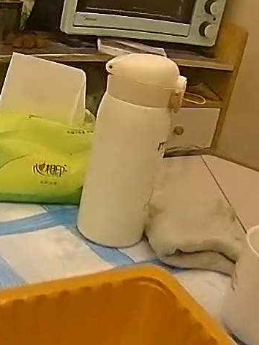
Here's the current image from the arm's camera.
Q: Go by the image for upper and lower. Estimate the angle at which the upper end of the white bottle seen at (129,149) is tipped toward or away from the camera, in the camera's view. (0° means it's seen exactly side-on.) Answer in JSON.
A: {"direction": "toward", "degrees": 20}
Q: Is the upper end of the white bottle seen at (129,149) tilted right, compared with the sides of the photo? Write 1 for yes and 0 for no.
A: 1
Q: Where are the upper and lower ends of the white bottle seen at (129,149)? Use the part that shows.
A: (153,53) and (104,245)
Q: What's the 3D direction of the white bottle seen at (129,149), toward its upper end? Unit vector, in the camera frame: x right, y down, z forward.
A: (0.23, -0.90, -0.36)
